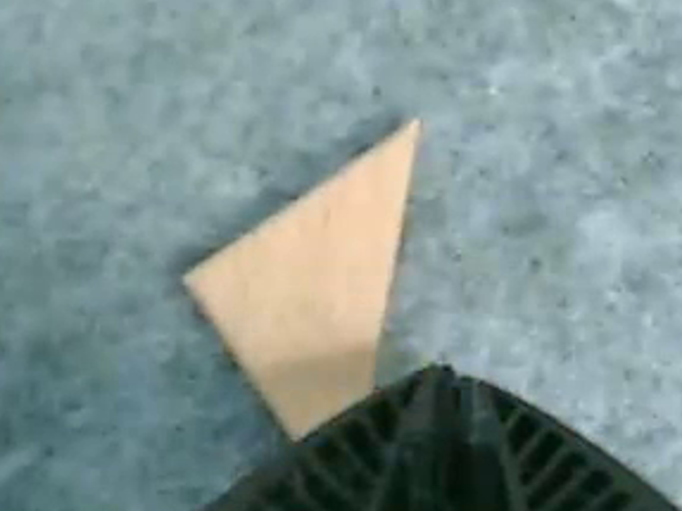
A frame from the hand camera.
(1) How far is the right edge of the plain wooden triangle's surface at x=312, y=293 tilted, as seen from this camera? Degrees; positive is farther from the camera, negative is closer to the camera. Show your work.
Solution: Normal (right, down, forward): (-0.08, -0.07, -0.99)
Result: -6
